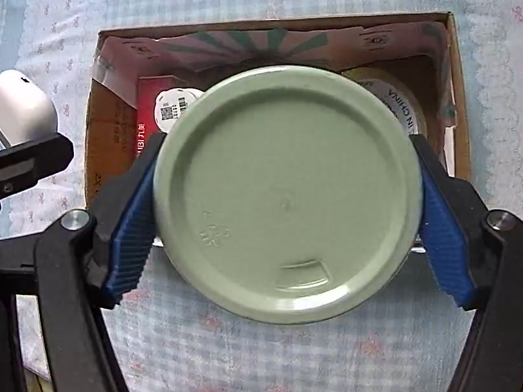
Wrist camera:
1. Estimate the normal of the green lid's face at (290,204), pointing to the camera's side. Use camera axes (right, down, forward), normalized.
[-0.14, 0.17, -0.98]
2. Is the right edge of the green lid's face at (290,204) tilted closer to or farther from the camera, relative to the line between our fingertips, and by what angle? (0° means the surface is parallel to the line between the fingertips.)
Closer to the camera by 5 deg
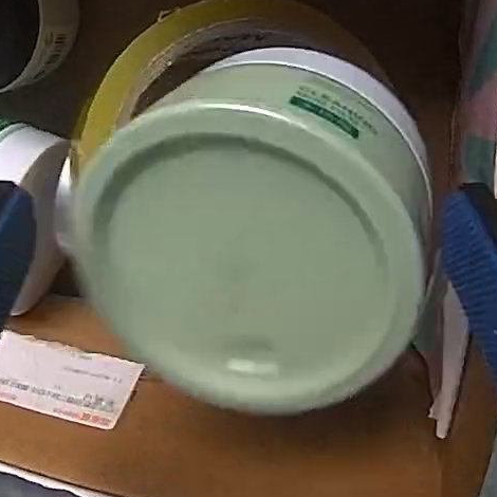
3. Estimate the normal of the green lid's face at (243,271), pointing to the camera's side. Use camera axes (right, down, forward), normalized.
[-0.19, 0.46, -0.87]
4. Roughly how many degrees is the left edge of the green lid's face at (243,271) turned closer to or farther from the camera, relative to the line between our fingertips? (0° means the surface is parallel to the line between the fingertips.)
Farther from the camera by 12 deg
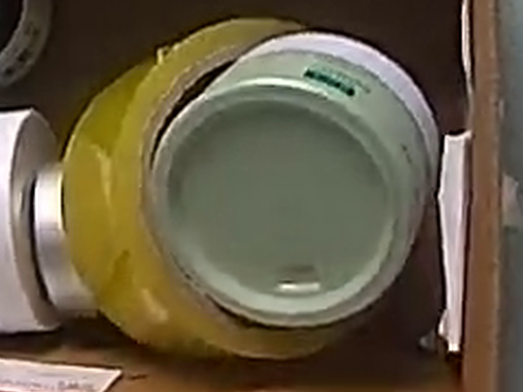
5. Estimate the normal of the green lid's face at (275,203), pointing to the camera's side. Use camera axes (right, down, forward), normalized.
[-0.26, 0.29, -0.92]
